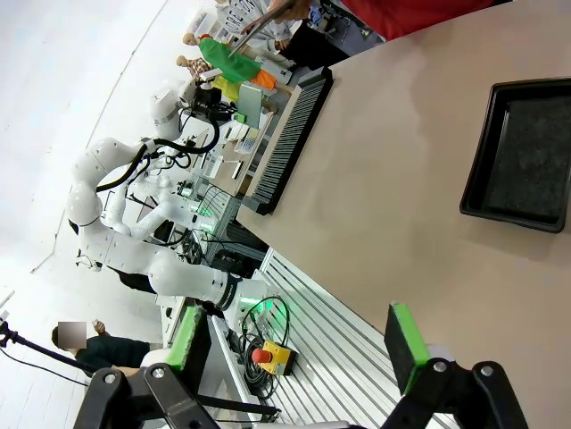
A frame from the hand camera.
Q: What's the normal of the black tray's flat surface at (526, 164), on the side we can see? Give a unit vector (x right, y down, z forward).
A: [-0.85, -0.38, -0.38]
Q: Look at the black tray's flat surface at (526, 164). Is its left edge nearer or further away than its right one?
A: Further away
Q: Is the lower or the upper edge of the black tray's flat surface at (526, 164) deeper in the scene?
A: Upper
